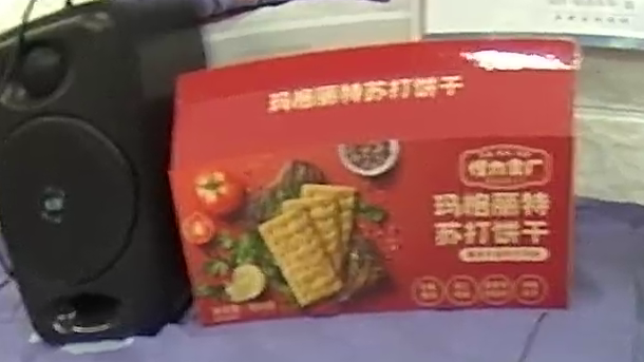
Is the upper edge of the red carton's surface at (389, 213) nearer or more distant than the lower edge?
nearer
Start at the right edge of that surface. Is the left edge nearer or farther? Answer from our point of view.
farther
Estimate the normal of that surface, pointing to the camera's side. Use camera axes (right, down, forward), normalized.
x=-0.23, y=0.28, z=-0.93
